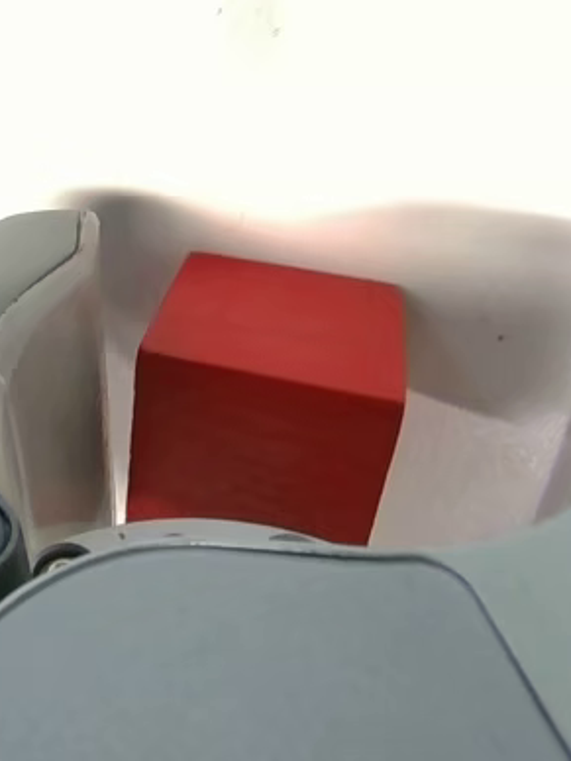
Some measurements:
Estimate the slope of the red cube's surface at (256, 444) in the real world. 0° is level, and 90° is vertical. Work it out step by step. Normal (right, down, forward): [-0.07, 0.45, -0.89]
Up: [-0.11, 0.55, -0.83]
Result: 7°.
